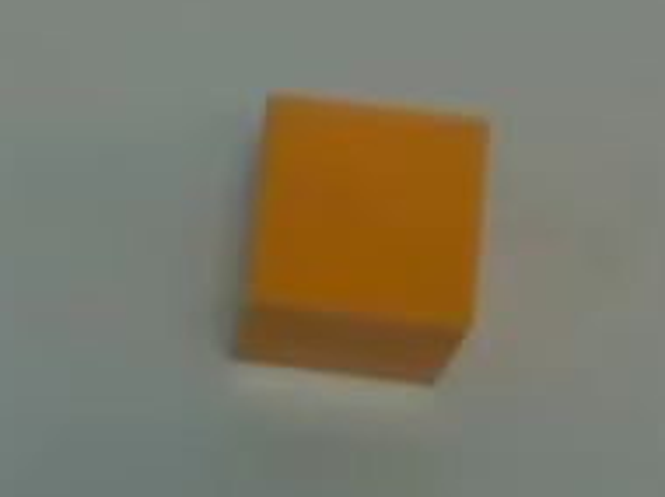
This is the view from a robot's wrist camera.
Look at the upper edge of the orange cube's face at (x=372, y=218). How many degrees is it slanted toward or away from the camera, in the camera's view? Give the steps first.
Normal (right, down, forward): (0.13, -0.34, -0.93)
Result: away from the camera by 21°
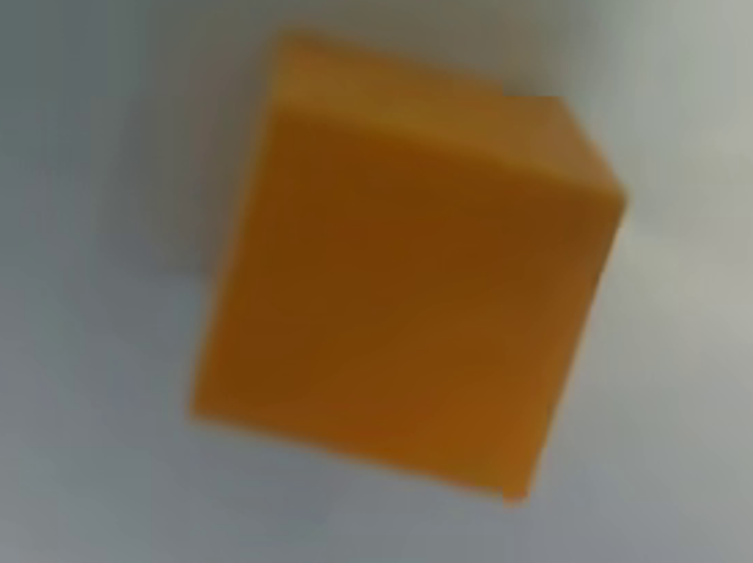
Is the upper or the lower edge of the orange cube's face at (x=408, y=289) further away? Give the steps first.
Normal (right, down, forward): (0.01, 0.37, -0.93)
Result: the lower edge
